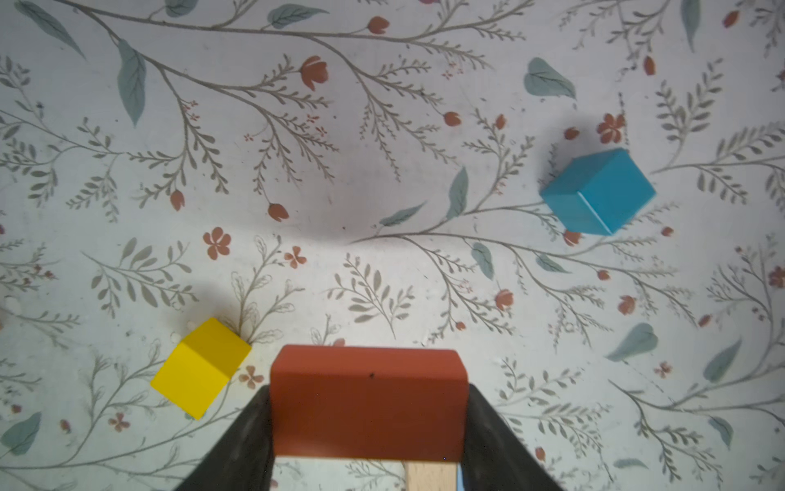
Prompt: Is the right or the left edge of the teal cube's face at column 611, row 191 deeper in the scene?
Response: right

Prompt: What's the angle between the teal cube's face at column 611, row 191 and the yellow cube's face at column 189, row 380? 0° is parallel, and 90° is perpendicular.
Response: 1 deg

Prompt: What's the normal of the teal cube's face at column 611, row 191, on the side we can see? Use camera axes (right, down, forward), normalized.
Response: x=0.10, y=0.15, z=-0.98

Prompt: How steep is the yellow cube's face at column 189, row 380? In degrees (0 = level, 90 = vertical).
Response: 1 deg

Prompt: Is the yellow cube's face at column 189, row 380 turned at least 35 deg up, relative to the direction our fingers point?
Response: nope

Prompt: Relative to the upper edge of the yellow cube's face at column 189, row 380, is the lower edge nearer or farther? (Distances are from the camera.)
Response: farther

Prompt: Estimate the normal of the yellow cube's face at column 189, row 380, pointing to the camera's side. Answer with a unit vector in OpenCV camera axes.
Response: x=0.09, y=0.15, z=-0.98

